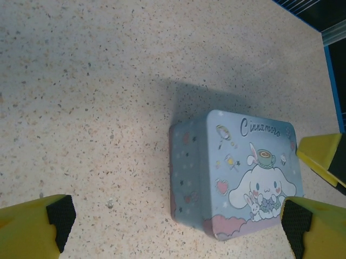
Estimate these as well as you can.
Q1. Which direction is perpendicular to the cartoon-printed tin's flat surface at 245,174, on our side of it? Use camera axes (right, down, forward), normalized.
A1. [0.54, -0.16, -0.83]

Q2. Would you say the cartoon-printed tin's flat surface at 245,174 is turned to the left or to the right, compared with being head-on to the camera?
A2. right

